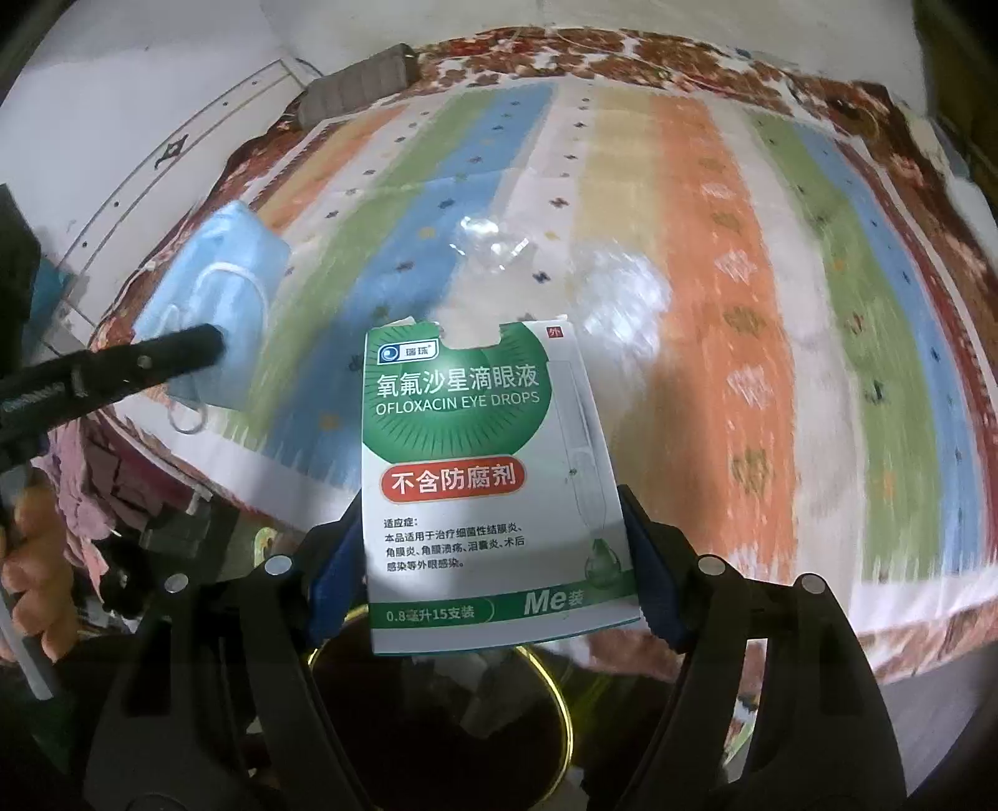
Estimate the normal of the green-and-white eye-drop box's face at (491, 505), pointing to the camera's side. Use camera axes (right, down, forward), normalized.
(0.05, -0.44, -0.90)
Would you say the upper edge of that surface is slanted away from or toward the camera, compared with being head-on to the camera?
Away from the camera
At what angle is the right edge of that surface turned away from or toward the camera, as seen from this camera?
2° away from the camera
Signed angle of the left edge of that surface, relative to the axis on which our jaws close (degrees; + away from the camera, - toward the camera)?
-2
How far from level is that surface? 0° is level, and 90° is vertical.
14°
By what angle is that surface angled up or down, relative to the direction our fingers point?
43° up
